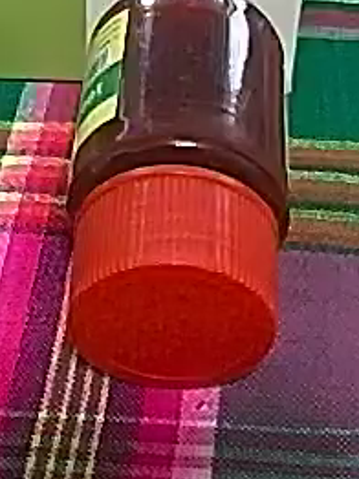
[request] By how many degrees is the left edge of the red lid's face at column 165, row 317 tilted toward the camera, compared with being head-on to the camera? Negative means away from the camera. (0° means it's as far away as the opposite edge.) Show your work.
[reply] Normal (right, down, forward): (-0.02, 0.68, -0.73)
Result: -3
